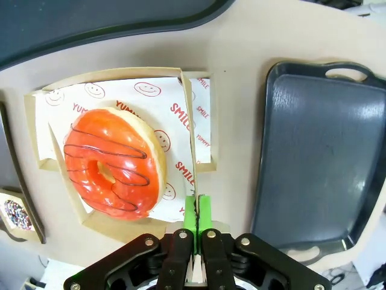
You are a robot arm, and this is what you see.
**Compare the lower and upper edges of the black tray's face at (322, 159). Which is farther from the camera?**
the lower edge

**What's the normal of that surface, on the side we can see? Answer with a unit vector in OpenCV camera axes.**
x=-0.05, y=0.36, z=-0.93

